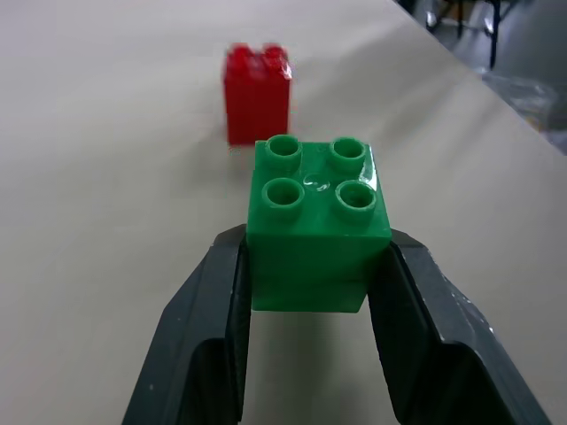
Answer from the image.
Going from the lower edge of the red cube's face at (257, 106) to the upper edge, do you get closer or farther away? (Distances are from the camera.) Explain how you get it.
Normal (right, down, forward): x=0.08, y=0.66, z=-0.75
Result: Closer
